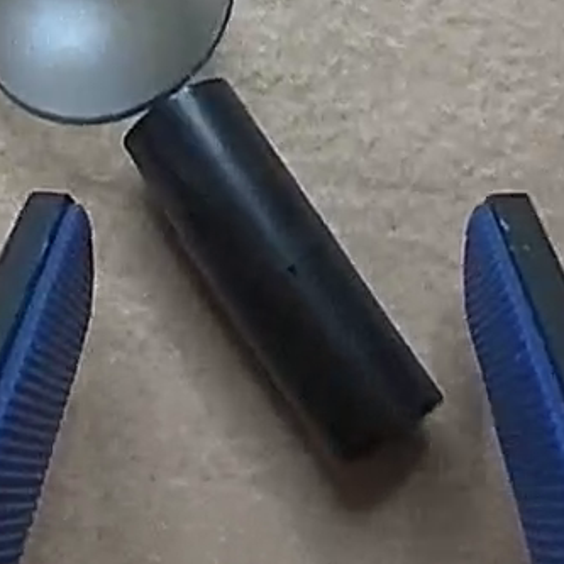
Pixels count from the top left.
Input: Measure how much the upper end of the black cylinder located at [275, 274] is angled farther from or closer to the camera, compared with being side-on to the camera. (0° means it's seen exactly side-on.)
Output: 3 degrees farther from the camera.
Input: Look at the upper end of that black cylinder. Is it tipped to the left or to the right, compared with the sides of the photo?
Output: To the left.
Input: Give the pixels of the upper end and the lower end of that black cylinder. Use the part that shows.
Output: [162, 95] and [391, 449]
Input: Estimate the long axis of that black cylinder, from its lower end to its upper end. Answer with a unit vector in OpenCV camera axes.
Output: x=-0.54, y=-0.84, z=0.03
